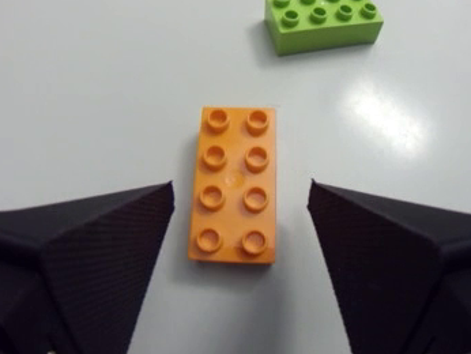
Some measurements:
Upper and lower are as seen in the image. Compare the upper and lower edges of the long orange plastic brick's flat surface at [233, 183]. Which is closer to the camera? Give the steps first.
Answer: Normal (right, down, forward): [0.01, -0.30, -0.95]
Result: the lower edge
